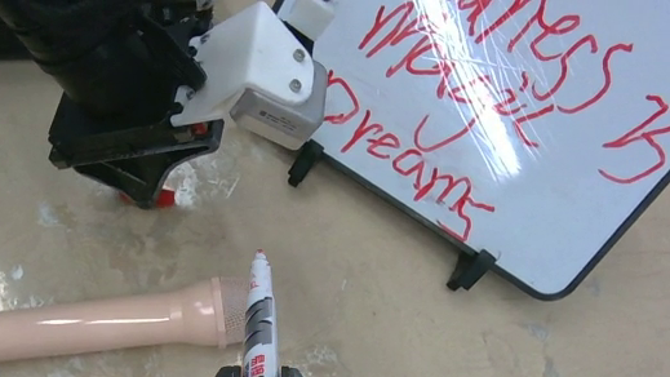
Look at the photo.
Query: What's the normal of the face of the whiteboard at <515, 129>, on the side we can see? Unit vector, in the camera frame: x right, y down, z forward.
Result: x=-0.11, y=0.02, z=-0.99
